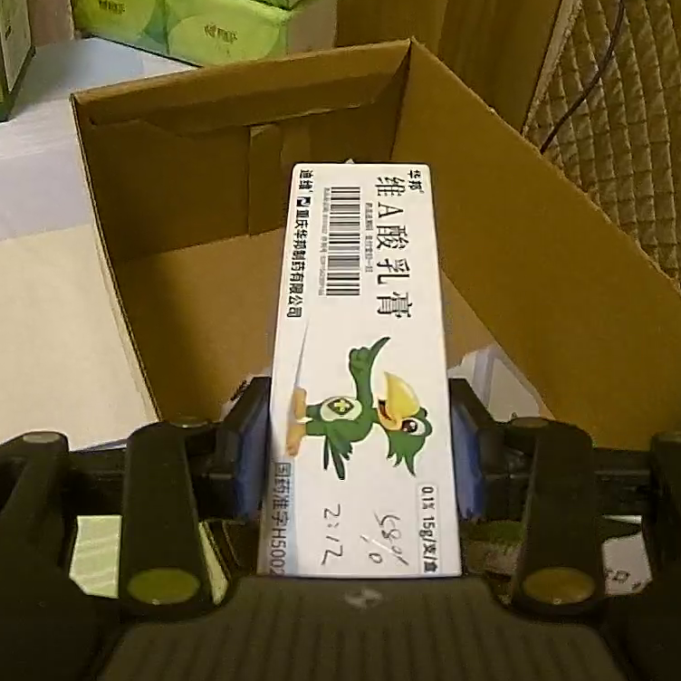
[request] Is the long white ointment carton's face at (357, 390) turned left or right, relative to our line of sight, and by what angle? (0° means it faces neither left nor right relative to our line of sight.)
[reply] Left by 1 degree
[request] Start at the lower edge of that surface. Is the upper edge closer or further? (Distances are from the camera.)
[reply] Further
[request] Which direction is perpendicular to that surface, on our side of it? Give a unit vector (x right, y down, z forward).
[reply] [-0.03, -0.57, -0.82]
